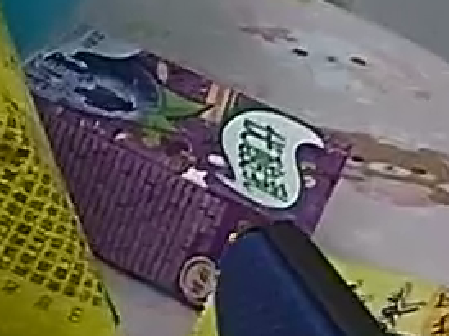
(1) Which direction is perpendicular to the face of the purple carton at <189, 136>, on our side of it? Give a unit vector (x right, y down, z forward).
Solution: (0.35, -0.80, -0.50)
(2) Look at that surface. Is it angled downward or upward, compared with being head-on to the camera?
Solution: Up.
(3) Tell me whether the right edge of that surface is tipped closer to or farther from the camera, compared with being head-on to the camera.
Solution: Farther.
